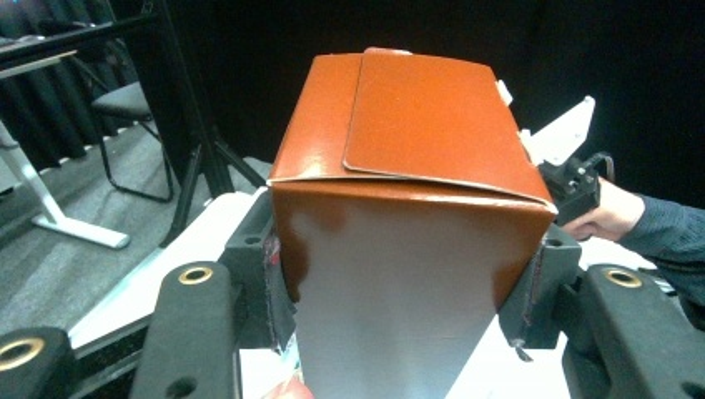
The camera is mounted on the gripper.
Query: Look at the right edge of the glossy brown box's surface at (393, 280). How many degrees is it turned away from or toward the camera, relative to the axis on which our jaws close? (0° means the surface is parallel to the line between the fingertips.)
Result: Toward the camera by 4°.
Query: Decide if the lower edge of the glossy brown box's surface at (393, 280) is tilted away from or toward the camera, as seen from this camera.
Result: Away from the camera.
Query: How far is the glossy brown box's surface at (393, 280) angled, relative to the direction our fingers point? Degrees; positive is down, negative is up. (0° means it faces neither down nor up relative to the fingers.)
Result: 21
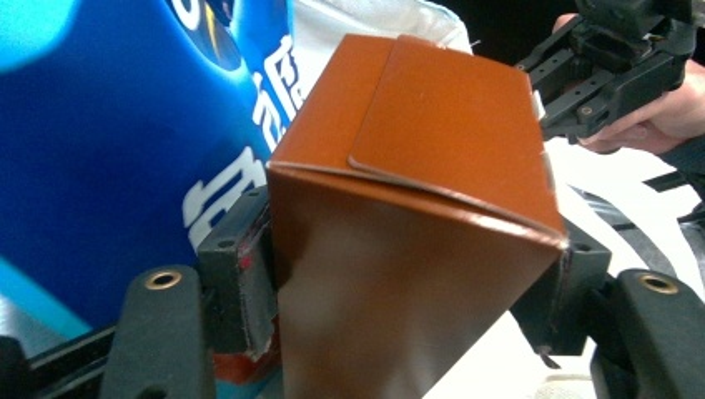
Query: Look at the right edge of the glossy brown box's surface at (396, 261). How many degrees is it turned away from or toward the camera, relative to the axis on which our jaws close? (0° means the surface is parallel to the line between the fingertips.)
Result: Toward the camera by 12°.
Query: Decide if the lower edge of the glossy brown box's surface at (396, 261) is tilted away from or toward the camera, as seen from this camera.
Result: Away from the camera.
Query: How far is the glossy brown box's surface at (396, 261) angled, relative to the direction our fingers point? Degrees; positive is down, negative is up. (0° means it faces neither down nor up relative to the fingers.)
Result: 24
